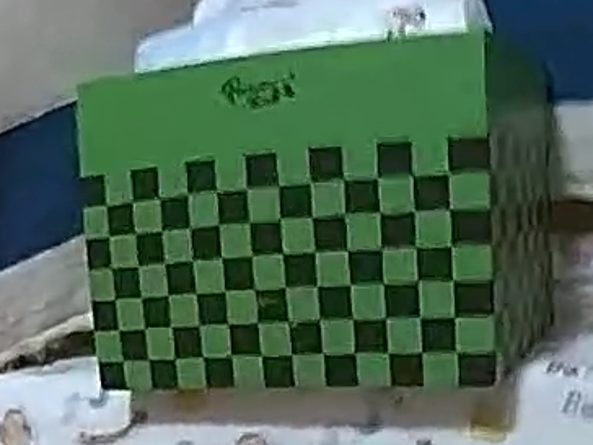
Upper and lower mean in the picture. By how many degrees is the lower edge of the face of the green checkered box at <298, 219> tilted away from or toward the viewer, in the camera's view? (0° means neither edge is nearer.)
5 deg away
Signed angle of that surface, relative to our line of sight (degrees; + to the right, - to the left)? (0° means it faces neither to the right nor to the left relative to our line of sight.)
-23
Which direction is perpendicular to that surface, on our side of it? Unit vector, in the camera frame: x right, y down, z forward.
x=-0.39, y=0.08, z=-0.91
